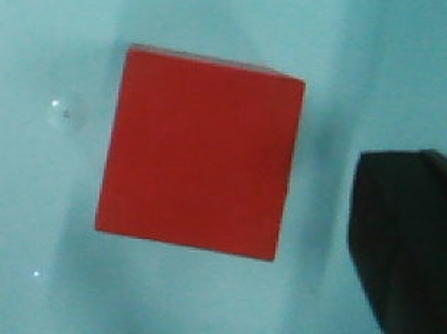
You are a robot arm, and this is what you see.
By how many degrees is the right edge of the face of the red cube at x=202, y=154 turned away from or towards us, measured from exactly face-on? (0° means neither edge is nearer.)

5° away

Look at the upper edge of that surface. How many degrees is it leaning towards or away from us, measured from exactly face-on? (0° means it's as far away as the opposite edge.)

7° towards

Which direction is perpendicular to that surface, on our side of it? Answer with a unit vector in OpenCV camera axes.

(0.12, 0.14, -0.98)

